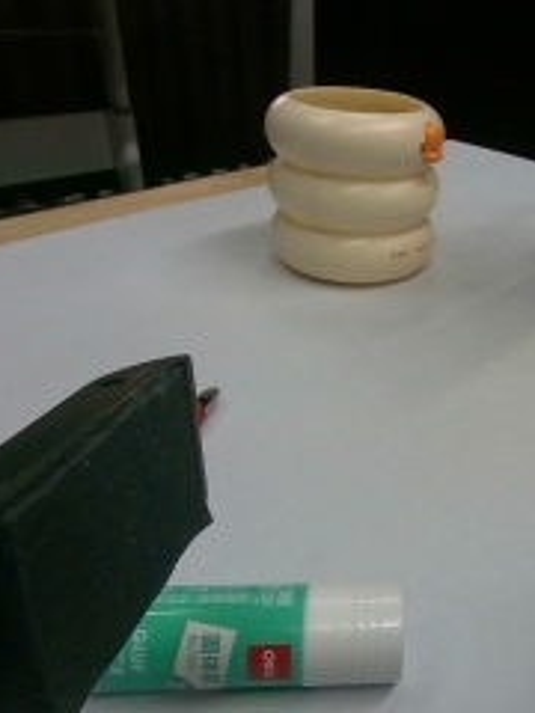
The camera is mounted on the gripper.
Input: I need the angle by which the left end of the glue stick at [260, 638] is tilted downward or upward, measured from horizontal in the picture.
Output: Down by 1°
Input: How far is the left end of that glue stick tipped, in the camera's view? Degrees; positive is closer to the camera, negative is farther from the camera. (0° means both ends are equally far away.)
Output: -8
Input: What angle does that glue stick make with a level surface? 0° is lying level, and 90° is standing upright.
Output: 0°
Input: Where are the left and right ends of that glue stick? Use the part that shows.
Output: [101, 641] and [402, 635]
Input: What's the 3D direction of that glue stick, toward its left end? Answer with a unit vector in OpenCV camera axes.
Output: (-0.99, -0.03, 0.15)
